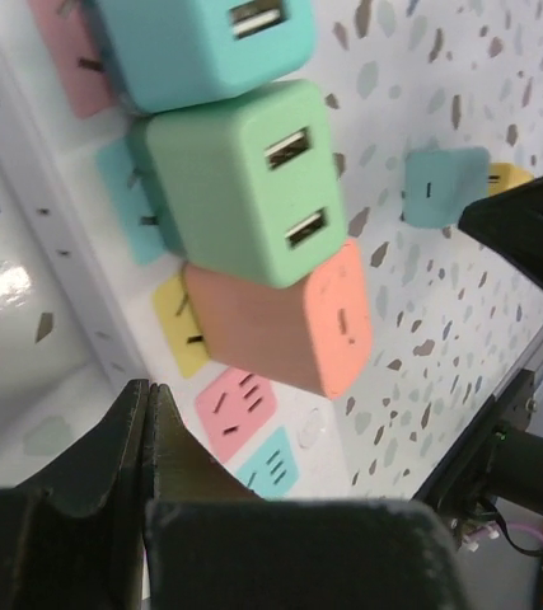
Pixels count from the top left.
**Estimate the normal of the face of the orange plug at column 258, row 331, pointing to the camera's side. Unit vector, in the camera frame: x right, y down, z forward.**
(-0.57, 0.53, -0.63)

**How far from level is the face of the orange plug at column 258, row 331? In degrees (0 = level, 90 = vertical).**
87°

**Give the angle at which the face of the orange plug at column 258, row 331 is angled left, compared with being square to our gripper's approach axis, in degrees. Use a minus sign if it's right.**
43

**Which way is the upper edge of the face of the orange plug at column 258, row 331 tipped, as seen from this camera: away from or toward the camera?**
Toward

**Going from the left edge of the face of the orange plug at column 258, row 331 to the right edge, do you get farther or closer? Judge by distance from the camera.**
Closer

